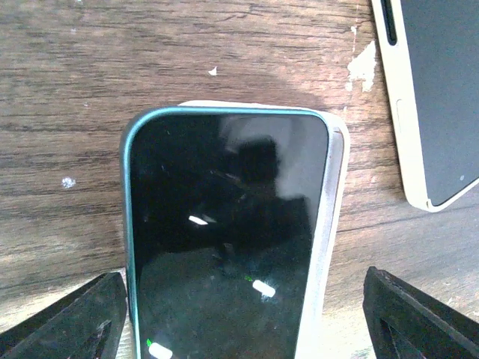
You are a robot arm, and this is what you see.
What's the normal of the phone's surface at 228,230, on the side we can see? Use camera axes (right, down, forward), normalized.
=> [0.39, 0.28, -0.88]
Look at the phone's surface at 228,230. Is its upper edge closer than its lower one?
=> yep
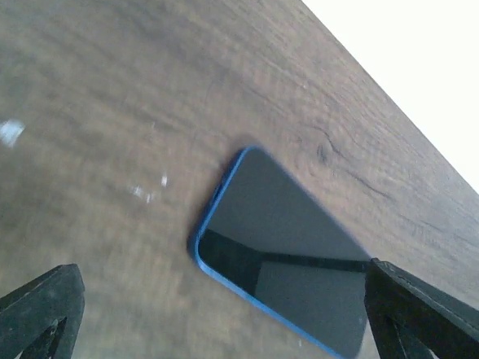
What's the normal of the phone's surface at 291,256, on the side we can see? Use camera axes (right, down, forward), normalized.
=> [0.62, -0.06, -0.78]
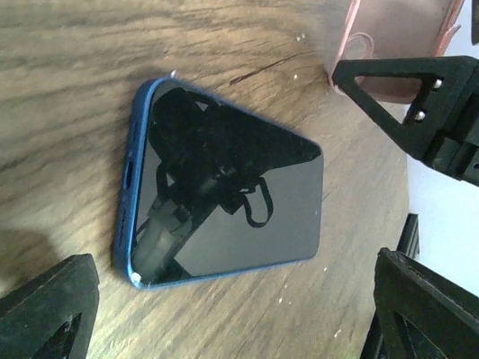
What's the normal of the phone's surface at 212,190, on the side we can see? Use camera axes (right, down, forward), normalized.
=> [0.82, 0.06, -0.57]
